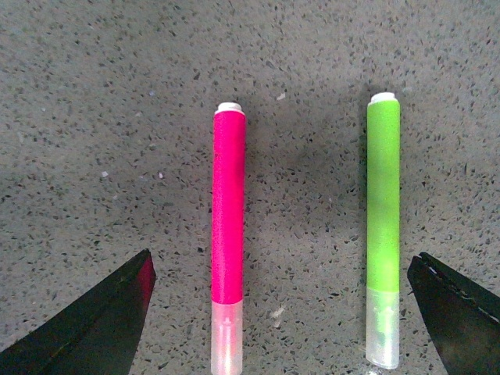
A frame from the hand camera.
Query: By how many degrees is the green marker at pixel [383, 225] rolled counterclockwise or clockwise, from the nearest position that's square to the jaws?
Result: 0 deg.
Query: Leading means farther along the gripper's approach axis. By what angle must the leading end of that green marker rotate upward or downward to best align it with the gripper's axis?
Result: Turn it 57 deg down.
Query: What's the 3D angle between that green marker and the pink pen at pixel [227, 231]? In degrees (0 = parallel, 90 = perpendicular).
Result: 1 deg.
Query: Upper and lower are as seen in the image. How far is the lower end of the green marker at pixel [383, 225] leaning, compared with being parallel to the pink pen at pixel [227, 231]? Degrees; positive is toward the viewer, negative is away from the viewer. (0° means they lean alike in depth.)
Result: 1
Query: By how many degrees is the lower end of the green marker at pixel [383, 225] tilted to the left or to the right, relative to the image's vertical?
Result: 0 deg.
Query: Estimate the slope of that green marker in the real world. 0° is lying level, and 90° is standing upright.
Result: 1 deg.
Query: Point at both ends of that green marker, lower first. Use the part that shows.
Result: [382, 367] and [382, 92]
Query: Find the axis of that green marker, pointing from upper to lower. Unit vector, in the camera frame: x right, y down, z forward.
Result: x=-0.02, y=1.00, z=-0.07
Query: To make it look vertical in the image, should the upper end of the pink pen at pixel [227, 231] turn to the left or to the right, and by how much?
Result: Turn it 1 deg left.
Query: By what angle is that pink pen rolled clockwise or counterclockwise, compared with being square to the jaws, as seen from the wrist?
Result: 0 deg.
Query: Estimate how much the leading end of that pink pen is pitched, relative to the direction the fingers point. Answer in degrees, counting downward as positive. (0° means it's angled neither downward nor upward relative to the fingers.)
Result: -58
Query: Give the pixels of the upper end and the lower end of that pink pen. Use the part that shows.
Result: [230, 102] and [225, 374]
